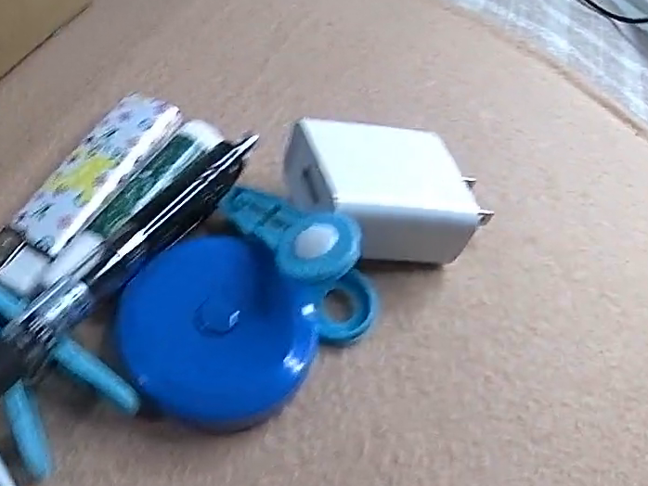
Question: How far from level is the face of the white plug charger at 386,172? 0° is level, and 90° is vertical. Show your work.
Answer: Normal (right, down, forward): x=0.31, y=-0.60, z=-0.74
Up: x=0.16, y=-0.58, z=-0.80
Result: 9 degrees.

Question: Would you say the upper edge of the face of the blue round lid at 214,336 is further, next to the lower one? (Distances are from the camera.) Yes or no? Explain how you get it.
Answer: Normal (right, down, forward): x=0.16, y=-0.58, z=-0.80
Result: Yes.

